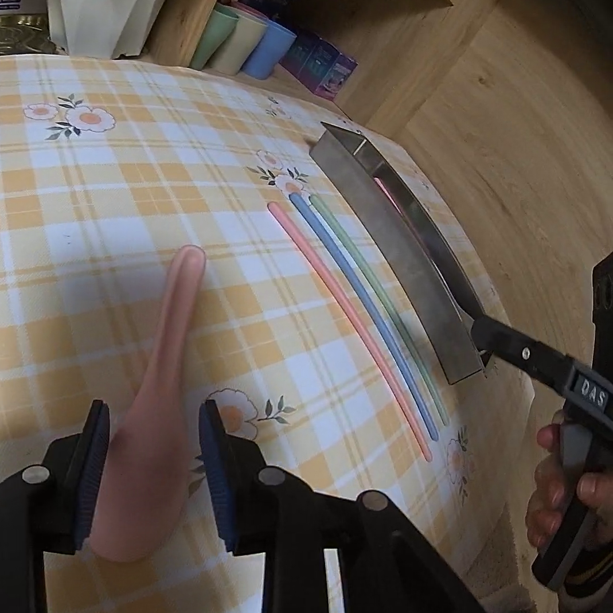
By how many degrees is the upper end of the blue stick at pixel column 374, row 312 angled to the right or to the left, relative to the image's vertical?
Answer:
Left by 30 deg.
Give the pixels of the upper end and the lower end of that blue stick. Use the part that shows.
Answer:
column 292, row 193 and column 436, row 441
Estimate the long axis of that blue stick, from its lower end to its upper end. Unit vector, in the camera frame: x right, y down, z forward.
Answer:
[-0.53, -0.84, 0.11]
